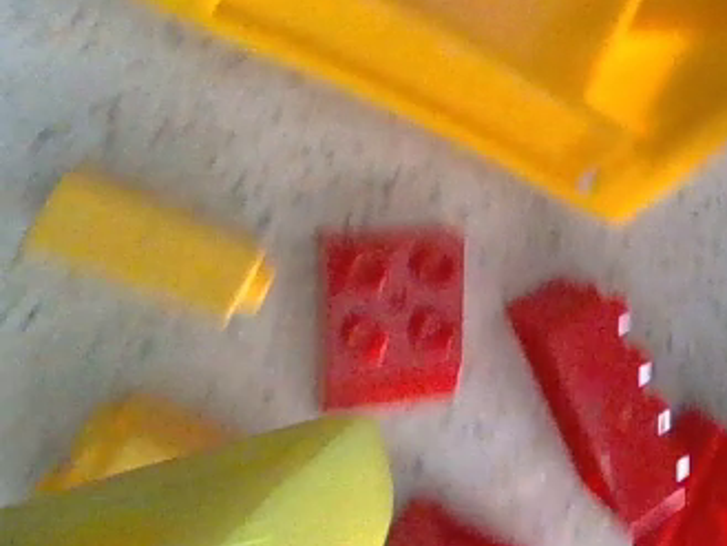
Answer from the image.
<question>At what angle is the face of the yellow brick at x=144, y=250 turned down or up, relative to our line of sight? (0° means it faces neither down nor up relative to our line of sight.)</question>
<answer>11 degrees down</answer>
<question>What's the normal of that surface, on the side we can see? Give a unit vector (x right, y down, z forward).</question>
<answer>[0.18, 0.21, -0.96]</answer>
